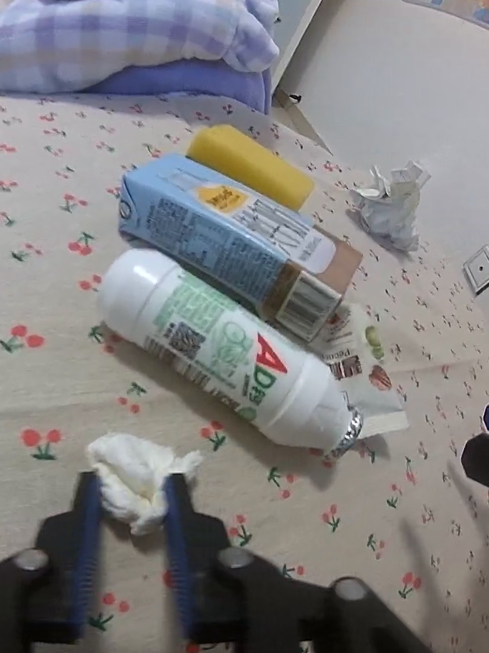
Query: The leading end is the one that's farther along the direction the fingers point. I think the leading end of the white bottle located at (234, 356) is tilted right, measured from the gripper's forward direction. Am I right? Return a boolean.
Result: false
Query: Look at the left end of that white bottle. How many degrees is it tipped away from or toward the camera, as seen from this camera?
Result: toward by 3°
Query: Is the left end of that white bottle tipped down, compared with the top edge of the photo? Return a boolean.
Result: false
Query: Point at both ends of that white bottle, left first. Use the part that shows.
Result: (107, 270) and (355, 449)
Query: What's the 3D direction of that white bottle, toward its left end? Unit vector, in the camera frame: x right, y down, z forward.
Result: [-0.82, -0.57, -0.02]
